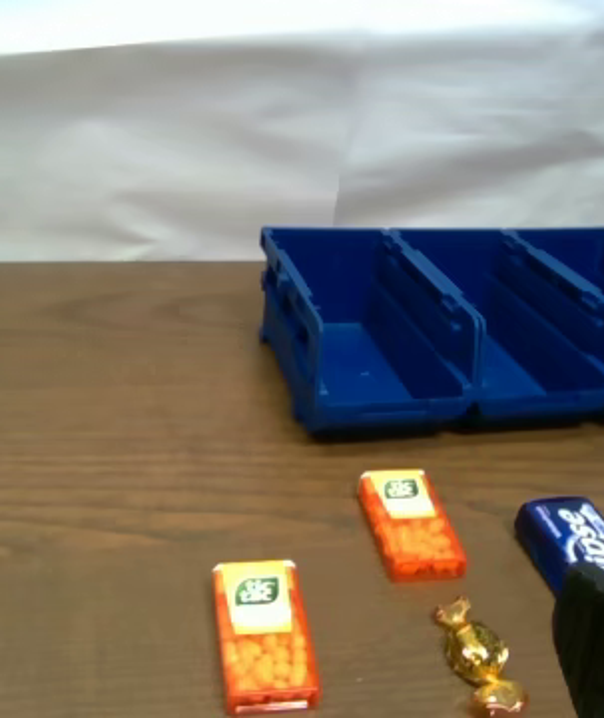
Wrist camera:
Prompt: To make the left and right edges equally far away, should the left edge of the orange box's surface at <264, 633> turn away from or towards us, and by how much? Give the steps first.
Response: Normal (right, down, forward): [0.09, -0.81, -0.58]
Result: Turn it 4° away from us

